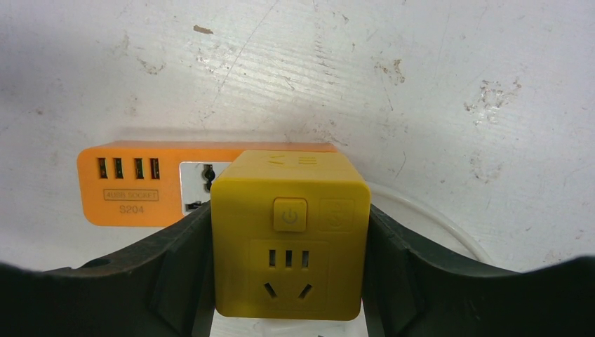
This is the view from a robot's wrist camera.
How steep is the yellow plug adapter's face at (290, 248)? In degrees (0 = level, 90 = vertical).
3°
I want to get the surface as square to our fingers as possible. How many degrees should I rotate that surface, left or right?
turn it 1° right
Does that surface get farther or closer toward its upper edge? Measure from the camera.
closer
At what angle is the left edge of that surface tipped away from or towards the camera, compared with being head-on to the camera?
1° away
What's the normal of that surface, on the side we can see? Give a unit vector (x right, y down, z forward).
x=0.00, y=0.14, z=-0.99
